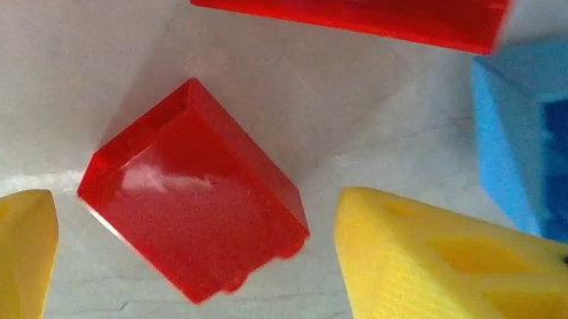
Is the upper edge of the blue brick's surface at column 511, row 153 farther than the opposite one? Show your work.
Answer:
Normal (right, down, forward): (-0.98, 0.18, 0.00)
Result: No.
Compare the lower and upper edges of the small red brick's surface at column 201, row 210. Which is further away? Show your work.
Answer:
Normal (right, down, forward): (0.14, 0.53, -0.83)
Result: Lower.
